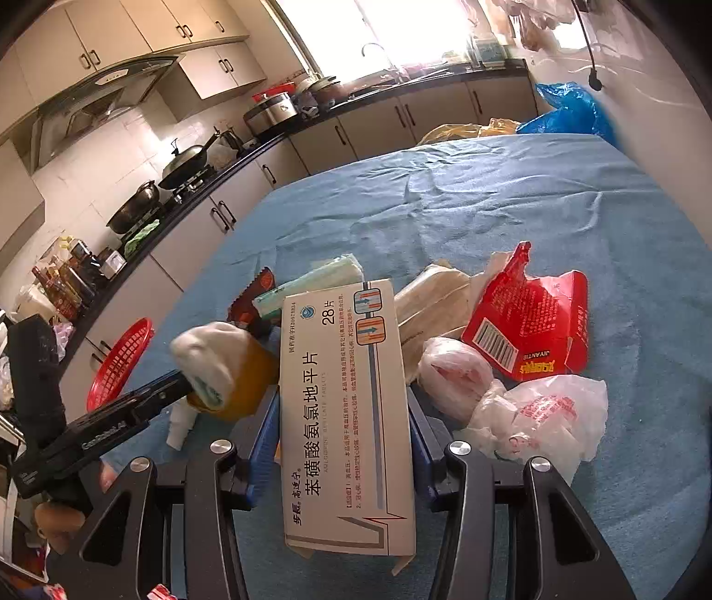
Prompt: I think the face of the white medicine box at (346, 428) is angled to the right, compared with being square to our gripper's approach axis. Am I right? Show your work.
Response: Normal (right, down, forward): [-0.22, -0.50, -0.84]
Fingers: [-0.07, -0.19, 0.98]
Result: no

